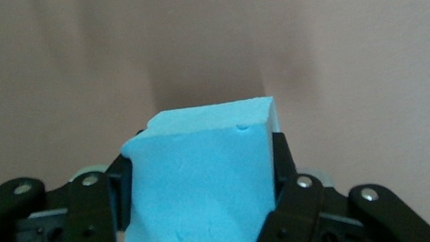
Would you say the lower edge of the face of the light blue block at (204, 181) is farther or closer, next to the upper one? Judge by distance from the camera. farther
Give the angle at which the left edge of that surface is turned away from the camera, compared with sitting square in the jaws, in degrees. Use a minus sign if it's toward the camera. 12
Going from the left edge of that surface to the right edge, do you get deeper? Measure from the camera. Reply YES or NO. NO
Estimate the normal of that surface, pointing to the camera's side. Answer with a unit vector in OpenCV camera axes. (-0.26, 0.18, -0.95)
